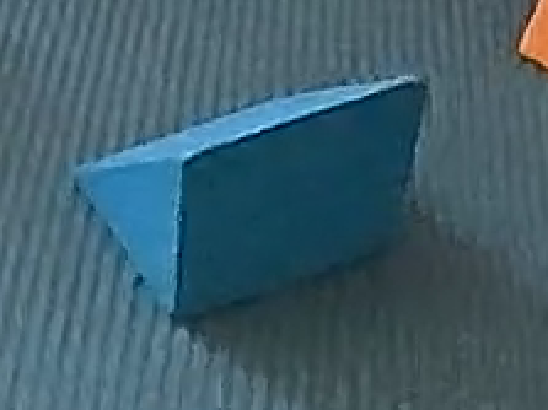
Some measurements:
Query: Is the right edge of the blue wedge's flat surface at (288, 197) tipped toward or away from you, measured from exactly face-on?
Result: Away from me.
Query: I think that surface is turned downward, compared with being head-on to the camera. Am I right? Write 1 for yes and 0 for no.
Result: 1
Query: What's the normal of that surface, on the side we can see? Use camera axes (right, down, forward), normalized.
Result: (0.51, 0.63, -0.59)
